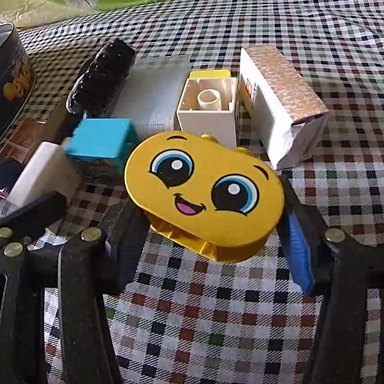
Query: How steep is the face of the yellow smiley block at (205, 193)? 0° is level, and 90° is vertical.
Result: 7 degrees
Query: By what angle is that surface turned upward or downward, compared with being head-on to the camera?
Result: up by 25 degrees
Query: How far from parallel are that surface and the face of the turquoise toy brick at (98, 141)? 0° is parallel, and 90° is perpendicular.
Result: 6 degrees
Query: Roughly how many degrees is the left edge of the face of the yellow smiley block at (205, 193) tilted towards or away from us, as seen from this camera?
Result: away by 3 degrees
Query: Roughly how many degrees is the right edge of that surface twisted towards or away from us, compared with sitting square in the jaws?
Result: towards by 2 degrees
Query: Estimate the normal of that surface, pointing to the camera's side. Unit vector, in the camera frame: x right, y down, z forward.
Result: x=-0.08, y=-0.43, z=-0.90
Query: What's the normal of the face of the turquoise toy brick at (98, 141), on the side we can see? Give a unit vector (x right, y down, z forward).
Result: x=-0.18, y=-0.45, z=-0.88
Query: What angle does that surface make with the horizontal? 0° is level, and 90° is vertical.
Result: 3 degrees
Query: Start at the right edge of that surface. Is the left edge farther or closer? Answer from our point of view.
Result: farther
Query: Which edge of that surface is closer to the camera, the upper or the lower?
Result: lower
